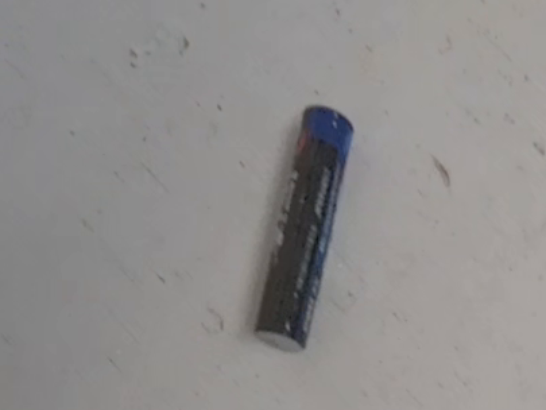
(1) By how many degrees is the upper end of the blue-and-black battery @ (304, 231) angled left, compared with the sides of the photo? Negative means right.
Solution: -12
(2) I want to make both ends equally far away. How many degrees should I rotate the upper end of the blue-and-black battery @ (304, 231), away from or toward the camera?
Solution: Turn it 20° toward the camera.
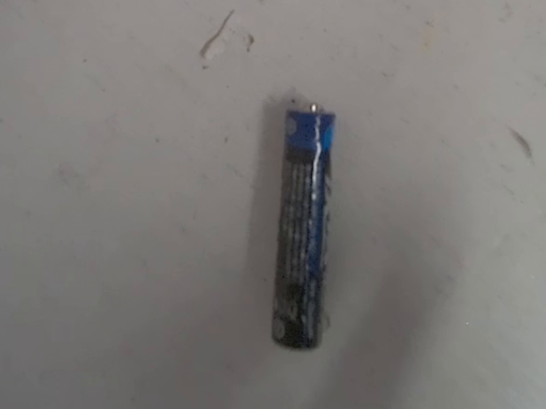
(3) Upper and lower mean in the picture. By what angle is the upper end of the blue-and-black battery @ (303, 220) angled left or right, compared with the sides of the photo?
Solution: 3° right.
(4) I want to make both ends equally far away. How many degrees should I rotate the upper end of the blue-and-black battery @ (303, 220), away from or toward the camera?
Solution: Turn it 12° away from the camera.
